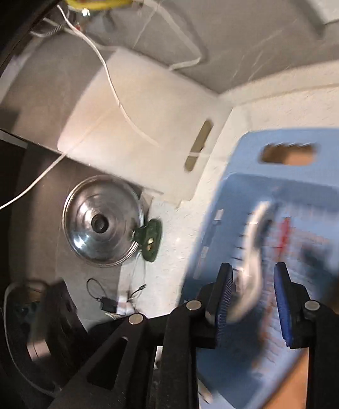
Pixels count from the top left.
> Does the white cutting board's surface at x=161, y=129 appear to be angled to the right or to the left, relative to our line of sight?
To the right
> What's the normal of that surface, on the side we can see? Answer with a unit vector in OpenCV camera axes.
x=0.24, y=0.15, z=-0.96
